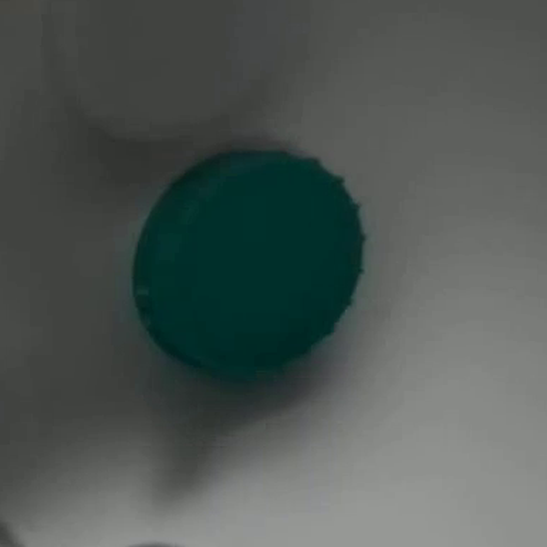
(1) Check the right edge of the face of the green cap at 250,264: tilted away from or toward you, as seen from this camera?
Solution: away
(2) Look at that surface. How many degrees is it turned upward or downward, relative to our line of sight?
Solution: down by 4 degrees
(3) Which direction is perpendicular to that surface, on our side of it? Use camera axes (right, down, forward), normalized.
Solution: (0.52, 0.07, -0.85)
